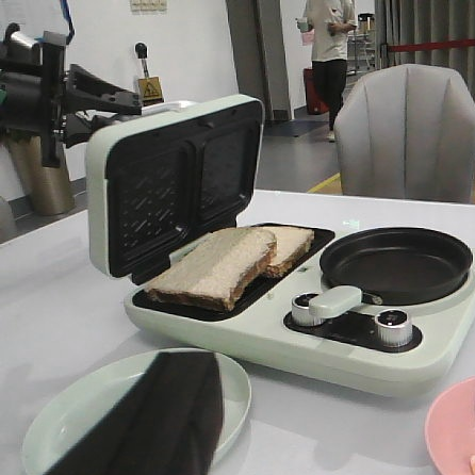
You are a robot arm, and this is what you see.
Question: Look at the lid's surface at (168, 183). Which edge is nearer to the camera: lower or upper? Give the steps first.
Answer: Normal (right, down, forward): (0.75, 0.51, -0.42)
Result: Upper.

